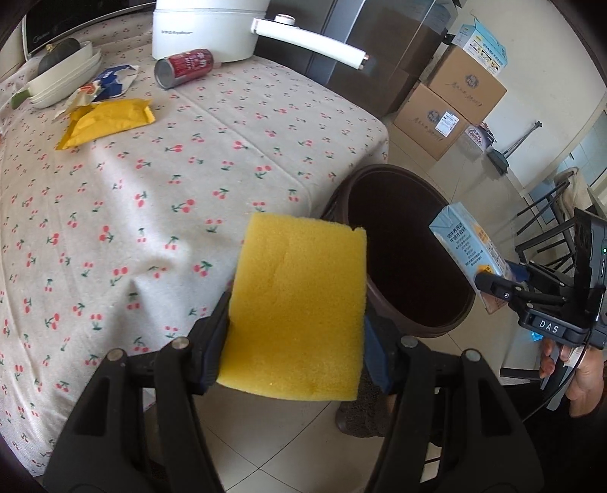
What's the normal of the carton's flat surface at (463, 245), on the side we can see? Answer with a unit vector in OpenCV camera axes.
(-0.66, 0.12, -0.75)
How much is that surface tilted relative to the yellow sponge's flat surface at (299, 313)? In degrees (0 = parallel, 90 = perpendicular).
57 deg
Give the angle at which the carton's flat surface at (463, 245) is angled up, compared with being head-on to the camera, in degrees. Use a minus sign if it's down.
-7
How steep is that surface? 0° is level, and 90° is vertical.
69 deg
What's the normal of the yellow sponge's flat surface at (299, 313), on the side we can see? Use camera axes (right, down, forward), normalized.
(0.12, -0.43, -0.90)
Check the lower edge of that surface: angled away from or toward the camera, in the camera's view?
toward the camera
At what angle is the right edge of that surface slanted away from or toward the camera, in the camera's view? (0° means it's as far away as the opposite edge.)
away from the camera by 6 deg
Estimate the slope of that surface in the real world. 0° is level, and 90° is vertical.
11 deg
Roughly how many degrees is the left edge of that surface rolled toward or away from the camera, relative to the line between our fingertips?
toward the camera by 4 deg
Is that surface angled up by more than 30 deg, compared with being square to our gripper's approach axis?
yes
